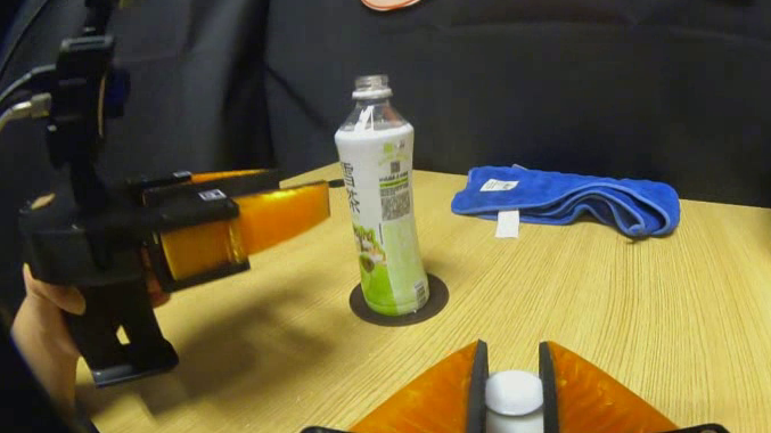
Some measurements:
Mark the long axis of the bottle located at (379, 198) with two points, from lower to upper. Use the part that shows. (403, 320) and (369, 76)
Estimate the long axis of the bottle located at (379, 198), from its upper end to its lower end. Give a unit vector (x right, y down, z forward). [0.12, 0.93, 0.35]
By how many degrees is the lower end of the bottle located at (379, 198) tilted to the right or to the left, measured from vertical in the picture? 8° to the right.
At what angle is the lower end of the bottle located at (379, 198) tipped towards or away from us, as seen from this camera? 20° away from us.
